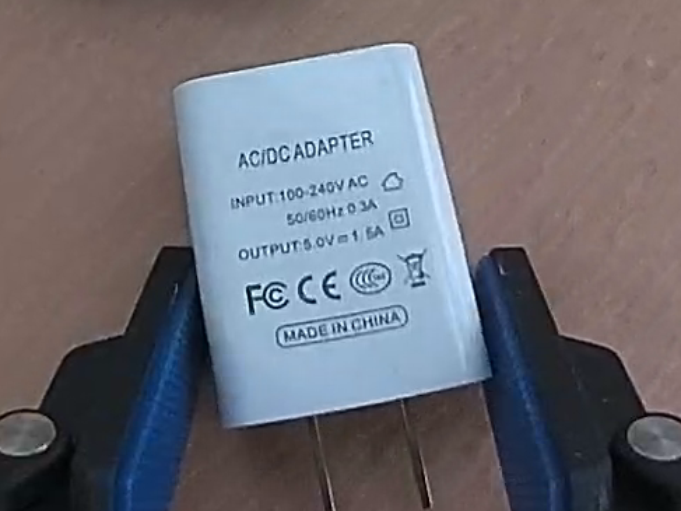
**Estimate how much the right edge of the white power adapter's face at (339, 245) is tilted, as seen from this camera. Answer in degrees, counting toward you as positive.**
-2

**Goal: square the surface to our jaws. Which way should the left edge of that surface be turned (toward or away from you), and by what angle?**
turn it away from me by 1 degree

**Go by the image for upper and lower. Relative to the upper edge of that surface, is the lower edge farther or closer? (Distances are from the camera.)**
closer

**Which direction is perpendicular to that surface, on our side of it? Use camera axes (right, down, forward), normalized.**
(0.03, -0.13, -0.99)

